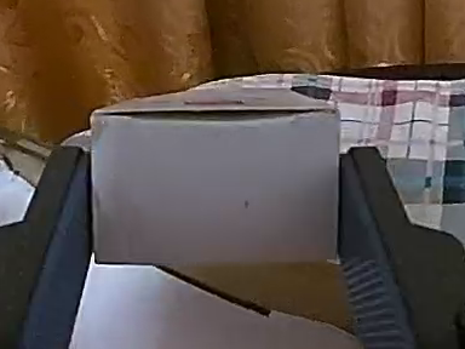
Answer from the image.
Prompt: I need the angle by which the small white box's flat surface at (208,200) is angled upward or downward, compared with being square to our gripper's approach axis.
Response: 8 deg up

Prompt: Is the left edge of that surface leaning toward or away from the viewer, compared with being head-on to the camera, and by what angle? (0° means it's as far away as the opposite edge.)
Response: 8 deg away

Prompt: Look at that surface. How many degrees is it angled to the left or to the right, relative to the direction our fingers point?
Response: 7 deg left

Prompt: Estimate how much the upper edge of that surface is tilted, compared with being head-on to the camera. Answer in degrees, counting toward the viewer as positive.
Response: 24

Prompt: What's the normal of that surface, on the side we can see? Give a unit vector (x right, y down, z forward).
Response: [-0.09, 0.38, -0.92]

